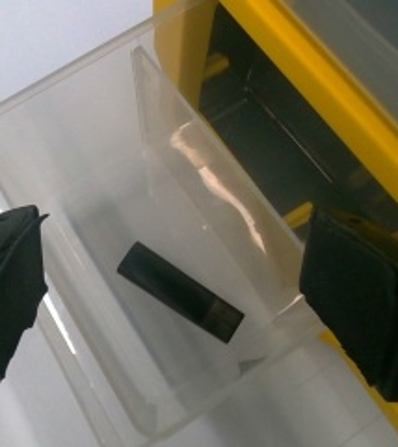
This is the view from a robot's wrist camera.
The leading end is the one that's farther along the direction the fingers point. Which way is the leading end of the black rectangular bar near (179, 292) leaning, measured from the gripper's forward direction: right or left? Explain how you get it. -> Ends: left (125, 255); right (235, 330)
Axis, right to left (right, down, forward): [-0.84, -0.54, 0.09]
Fingers: [-0.14, -0.31, 0.94]
Result: Left
